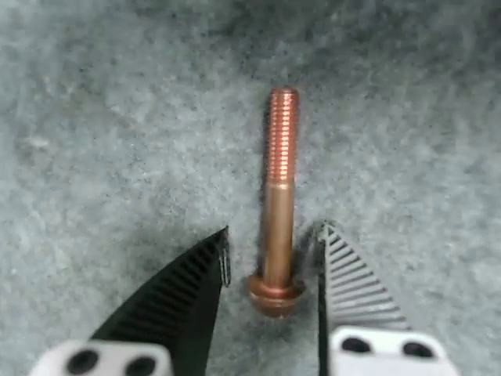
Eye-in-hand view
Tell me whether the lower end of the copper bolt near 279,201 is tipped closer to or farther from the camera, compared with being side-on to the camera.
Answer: farther
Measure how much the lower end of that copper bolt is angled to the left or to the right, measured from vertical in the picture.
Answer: 3 degrees left
